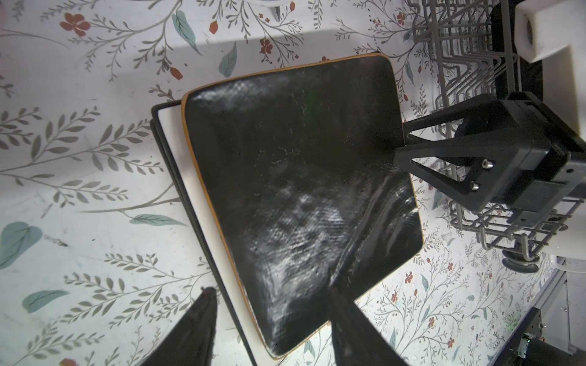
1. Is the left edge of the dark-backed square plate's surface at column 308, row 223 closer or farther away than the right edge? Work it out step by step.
Normal (right, down, forward): (0.48, 0.05, -0.87)
Result: Closer.
